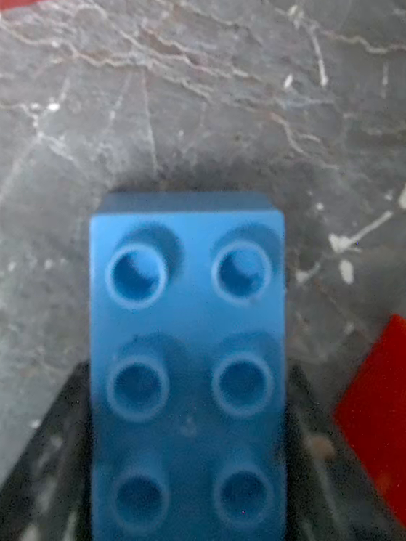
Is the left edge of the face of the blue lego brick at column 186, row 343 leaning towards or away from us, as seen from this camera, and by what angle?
towards by 6°

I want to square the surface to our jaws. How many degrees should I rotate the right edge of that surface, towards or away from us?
turn it towards us by 7°

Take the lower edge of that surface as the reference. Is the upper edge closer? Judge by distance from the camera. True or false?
true

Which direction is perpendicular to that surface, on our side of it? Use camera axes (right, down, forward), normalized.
[0.13, 0.27, -0.95]

